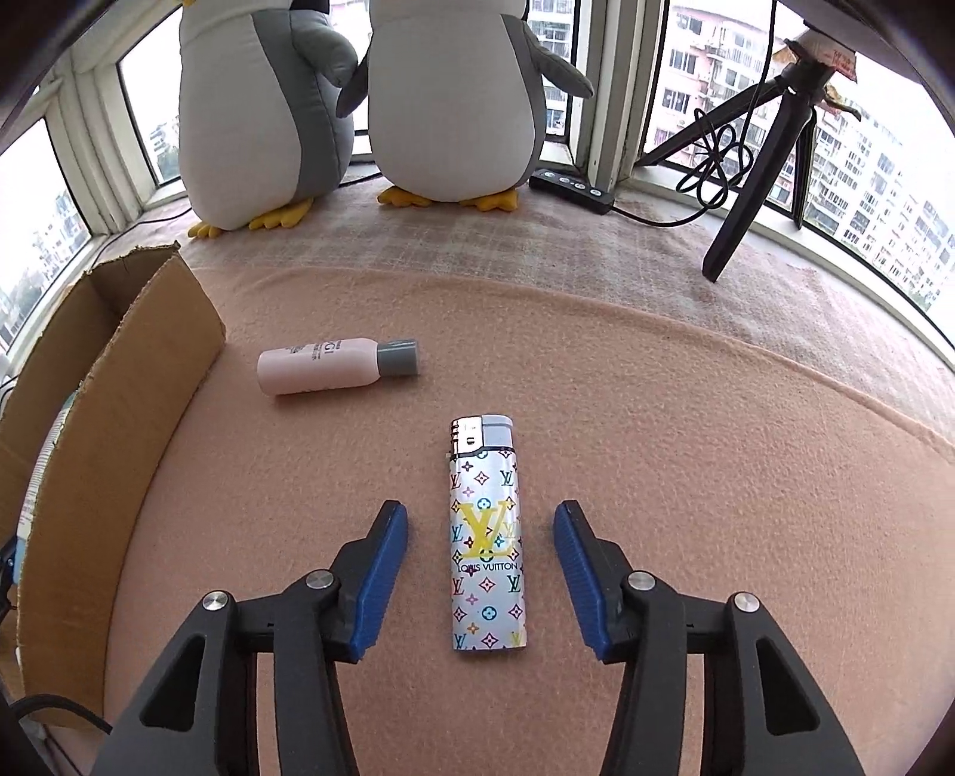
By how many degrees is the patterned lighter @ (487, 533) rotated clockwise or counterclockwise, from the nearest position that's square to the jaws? clockwise by 1°
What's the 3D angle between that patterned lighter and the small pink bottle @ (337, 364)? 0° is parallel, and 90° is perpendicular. 80°
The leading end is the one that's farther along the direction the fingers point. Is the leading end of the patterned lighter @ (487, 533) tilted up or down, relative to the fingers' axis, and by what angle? up by 47°
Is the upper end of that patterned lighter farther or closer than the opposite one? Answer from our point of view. farther
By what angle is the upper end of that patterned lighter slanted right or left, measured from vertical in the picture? 0°
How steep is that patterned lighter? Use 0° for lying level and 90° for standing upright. 3°
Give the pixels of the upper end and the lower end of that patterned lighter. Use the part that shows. (488, 415) and (486, 650)
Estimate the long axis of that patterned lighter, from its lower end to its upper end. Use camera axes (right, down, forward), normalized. [0.02, -0.85, 0.53]
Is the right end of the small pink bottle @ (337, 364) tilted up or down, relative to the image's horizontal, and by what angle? up by 7°
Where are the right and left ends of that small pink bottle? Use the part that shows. (417, 355) and (257, 376)
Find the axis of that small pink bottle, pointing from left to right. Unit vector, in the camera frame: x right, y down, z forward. [0.98, -0.09, 0.15]
